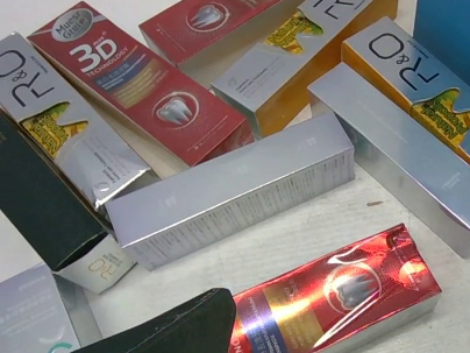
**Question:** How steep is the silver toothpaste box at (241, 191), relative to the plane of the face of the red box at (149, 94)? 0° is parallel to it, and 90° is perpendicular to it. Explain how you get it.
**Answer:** Ends: left (122, 246); right (350, 141)
Axis, right to left (right, down, forward): [-0.90, 0.43, 0.00]
Other normal: [-0.25, -0.53, -0.81]
Result: 0 degrees

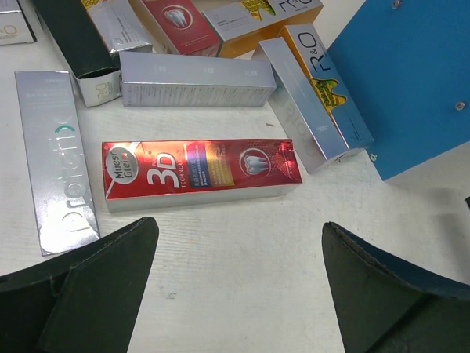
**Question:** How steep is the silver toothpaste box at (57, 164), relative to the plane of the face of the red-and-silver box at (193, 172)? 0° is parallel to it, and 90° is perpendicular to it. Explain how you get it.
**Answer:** Ends: lower (73, 250); upper (39, 70)
Axis, upper to lower (right, down, forward): [0.30, 0.92, -0.26]
Other normal: [0.29, -0.34, -0.89]
Result: 0 degrees

